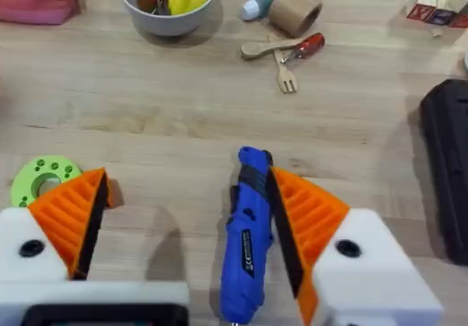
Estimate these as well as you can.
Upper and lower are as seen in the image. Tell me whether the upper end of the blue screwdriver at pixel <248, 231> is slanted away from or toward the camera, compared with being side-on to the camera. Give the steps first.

Ends: upper <254, 147>; lower <241, 325>
Axis, lower to upper (right, down, forward): [0.09, -0.89, 0.44]
Result: Away from the camera

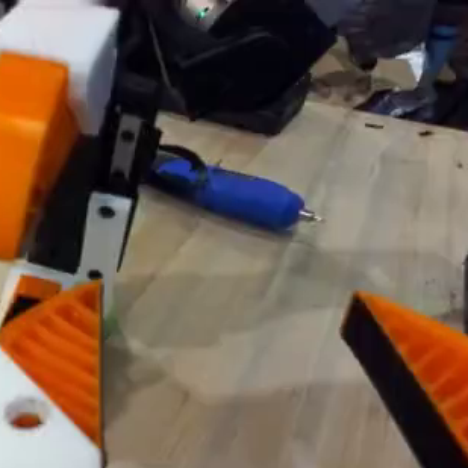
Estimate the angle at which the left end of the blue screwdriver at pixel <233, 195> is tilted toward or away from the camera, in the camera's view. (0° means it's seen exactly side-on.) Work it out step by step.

Ends: left <151, 170>; right <321, 222>
Axis, right to left (right, down, forward): [-0.91, -0.33, 0.25]
Result: 16 degrees away from the camera

